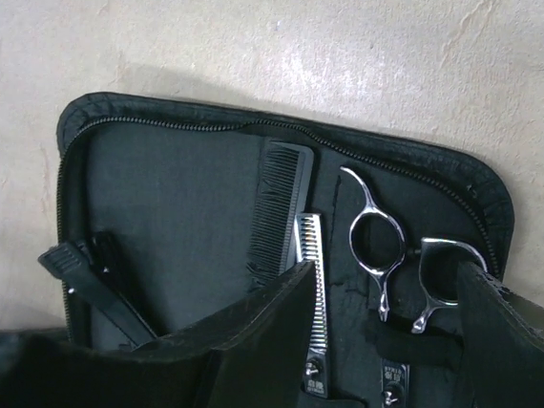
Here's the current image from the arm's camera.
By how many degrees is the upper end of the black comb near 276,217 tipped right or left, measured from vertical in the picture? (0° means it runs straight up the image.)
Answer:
right by 14°
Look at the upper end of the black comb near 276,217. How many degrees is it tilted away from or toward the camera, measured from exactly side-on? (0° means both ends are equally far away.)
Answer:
toward by 24°
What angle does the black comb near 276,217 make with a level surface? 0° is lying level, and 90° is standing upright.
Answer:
2°
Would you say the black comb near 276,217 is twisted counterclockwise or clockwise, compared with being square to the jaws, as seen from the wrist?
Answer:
clockwise
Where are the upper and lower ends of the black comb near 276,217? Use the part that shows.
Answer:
295,144 and 257,292
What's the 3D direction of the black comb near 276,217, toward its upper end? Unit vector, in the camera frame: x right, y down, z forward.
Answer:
(0.22, -0.90, -0.37)
